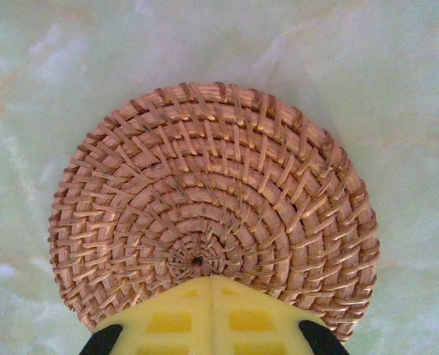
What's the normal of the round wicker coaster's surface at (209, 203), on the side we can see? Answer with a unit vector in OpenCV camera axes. (-0.11, 0.20, -0.97)
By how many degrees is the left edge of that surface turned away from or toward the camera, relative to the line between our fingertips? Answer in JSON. {"direction": "away", "degrees": 9}
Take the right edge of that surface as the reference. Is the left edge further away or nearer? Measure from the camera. further away
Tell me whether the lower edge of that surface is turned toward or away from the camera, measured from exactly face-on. away
